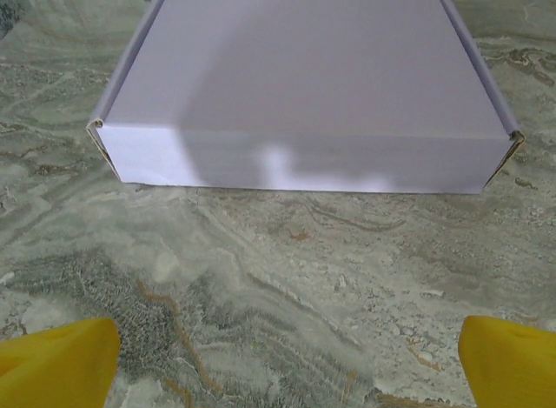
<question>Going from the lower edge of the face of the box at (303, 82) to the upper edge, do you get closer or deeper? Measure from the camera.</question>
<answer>Deeper</answer>
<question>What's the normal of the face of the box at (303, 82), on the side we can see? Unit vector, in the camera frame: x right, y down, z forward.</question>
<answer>[0.00, -0.56, -0.83]</answer>
